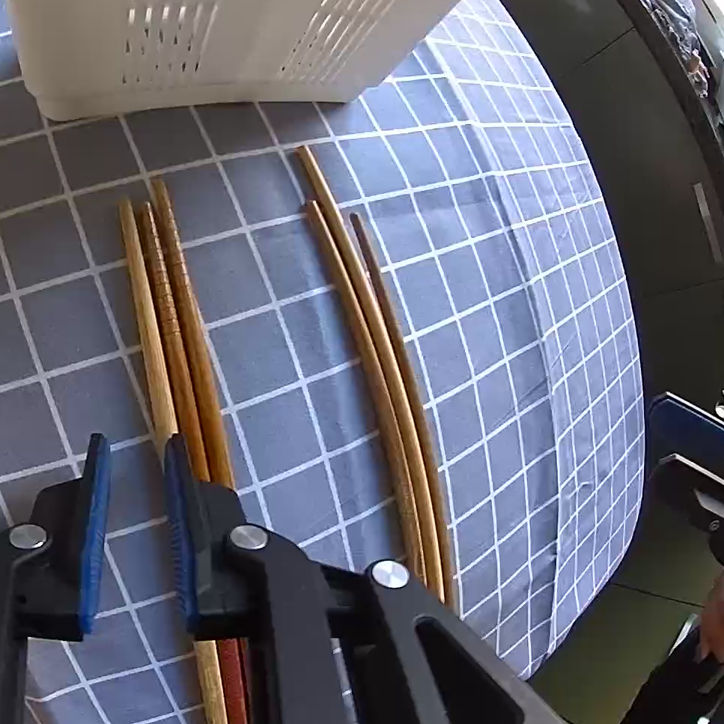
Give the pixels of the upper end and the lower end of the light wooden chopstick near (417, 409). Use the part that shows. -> (350, 215) and (451, 610)
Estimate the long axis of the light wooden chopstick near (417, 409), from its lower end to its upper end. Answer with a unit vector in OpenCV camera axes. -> (-0.32, -0.94, -0.13)
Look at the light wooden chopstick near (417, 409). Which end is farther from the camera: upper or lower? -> The lower end.
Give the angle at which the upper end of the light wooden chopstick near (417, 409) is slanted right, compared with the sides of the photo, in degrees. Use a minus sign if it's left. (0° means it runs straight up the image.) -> -14
